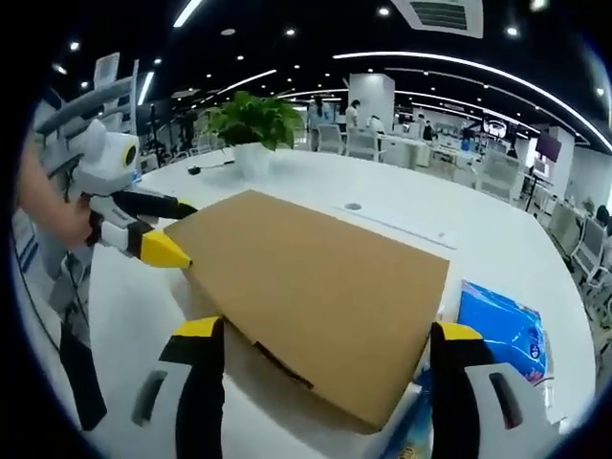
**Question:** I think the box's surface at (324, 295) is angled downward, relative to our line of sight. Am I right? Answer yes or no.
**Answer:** No

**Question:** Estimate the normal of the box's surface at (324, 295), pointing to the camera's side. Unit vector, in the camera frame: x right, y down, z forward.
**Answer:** [-0.04, -0.86, -0.51]

